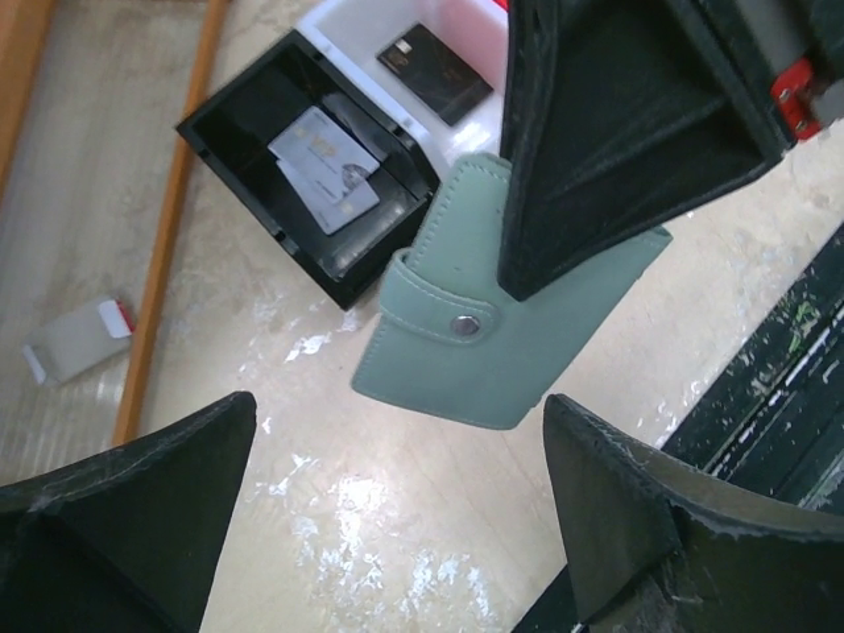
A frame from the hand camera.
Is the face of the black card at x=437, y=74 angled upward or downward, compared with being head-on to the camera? Upward
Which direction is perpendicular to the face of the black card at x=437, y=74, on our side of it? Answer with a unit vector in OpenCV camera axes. x=-0.08, y=-0.19, z=-0.98
